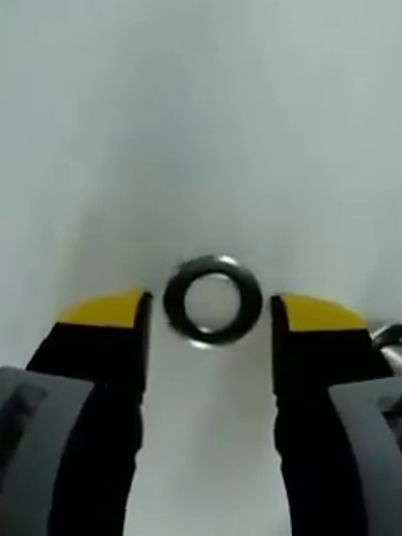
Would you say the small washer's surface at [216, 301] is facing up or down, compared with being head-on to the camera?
Down.
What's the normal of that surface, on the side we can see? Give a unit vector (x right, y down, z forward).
x=-0.02, y=0.12, z=-0.99
